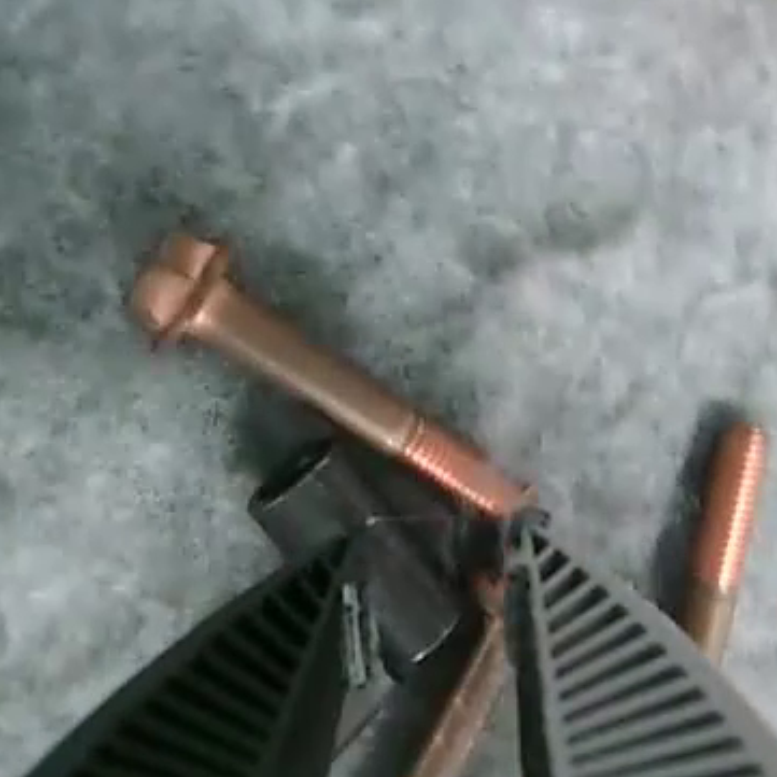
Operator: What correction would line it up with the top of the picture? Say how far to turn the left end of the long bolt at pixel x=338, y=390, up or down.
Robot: Turn it 34° down.
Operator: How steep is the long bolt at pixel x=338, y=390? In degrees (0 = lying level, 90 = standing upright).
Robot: 5°.
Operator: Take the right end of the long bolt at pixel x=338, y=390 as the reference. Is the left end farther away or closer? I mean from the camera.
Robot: Closer.
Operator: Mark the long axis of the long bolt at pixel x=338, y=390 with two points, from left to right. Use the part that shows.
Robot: x=147, y=263 and x=523, y=512
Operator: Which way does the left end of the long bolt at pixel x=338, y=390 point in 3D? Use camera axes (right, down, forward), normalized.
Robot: (-0.79, -0.54, -0.29)
